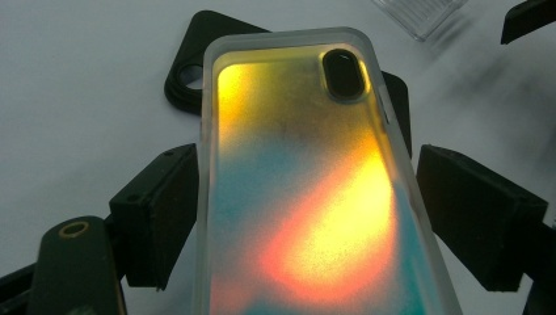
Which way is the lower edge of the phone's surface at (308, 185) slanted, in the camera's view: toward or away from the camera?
Toward the camera.
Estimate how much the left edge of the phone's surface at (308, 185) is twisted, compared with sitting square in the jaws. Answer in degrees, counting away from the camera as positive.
1
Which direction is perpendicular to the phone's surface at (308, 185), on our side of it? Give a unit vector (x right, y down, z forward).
[-0.03, -0.44, -0.90]
